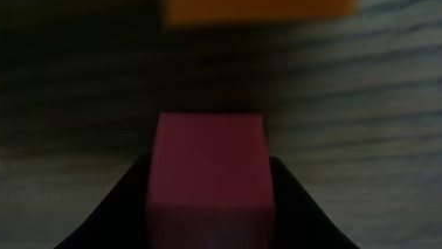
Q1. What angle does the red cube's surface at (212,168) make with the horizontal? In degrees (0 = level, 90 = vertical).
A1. 87 degrees

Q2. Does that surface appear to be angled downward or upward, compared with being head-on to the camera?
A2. upward

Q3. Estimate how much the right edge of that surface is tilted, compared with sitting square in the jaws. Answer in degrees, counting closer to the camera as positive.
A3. -1

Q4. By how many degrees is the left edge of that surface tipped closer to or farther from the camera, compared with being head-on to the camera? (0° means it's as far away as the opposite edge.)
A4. closer to the camera by 1 degree

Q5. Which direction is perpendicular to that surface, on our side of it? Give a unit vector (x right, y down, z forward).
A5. (0.03, -0.69, -0.72)

